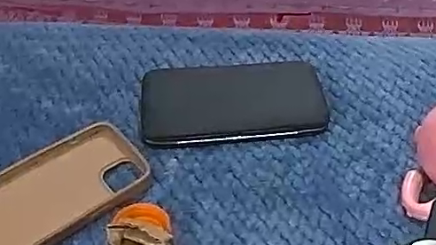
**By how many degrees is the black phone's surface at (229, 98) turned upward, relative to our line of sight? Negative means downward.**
45

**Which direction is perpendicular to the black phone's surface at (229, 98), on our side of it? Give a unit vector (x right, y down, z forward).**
[-0.05, -0.68, -0.73]

